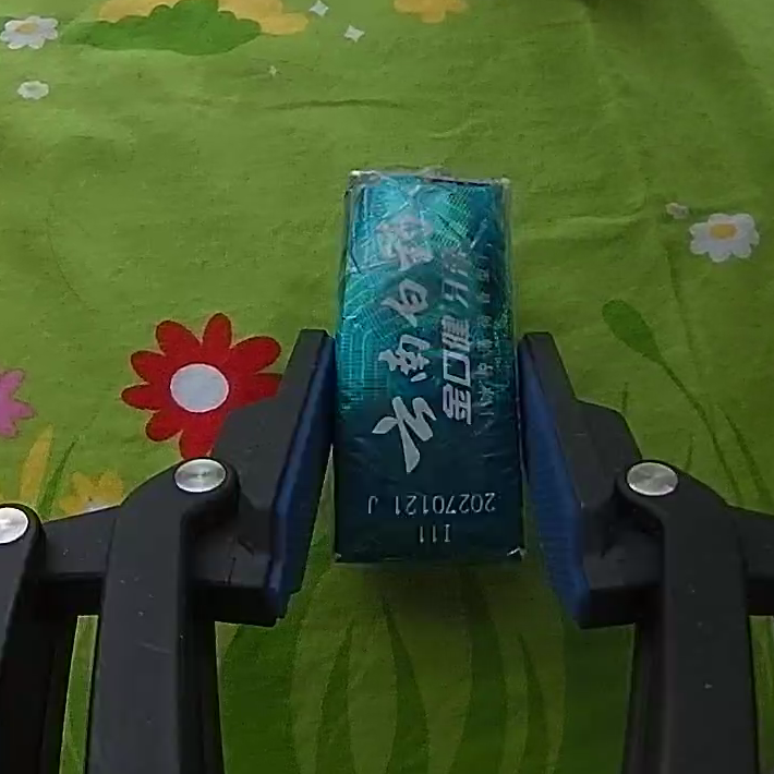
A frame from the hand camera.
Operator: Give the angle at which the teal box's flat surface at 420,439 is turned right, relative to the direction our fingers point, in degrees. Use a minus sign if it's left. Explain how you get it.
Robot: Normal (right, down, forward): x=0.00, y=-0.11, z=-0.99
Fingers: x=0.03, y=-0.55, z=0.83
Result: 3
